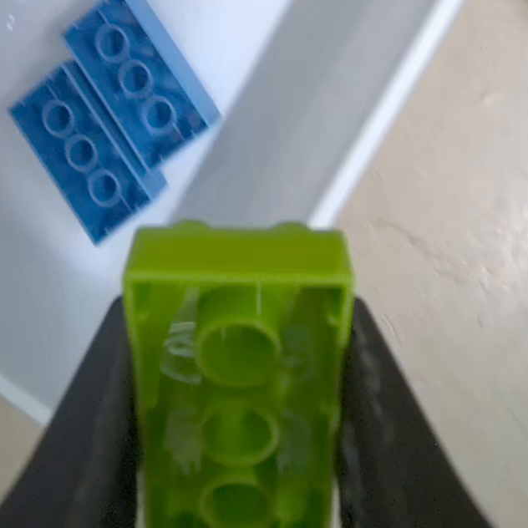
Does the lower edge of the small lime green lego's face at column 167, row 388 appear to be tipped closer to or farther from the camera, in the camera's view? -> farther
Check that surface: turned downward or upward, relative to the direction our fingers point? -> up
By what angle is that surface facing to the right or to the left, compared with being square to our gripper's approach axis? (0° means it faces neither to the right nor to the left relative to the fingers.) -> left by 1°
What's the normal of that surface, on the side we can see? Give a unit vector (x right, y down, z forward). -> (0.02, 0.56, -0.83)
